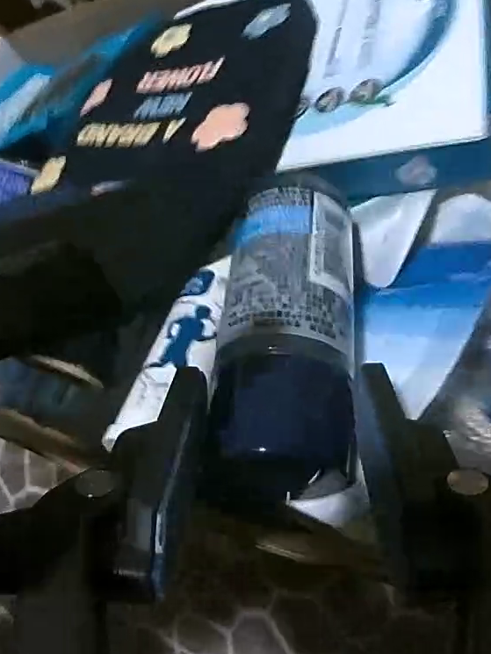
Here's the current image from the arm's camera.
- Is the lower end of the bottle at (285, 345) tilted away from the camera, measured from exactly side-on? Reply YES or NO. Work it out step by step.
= Ends: lower (274, 515); upper (295, 173)
Axis, upper to lower (right, down, forward): (-0.10, 0.80, -0.59)
Result: NO
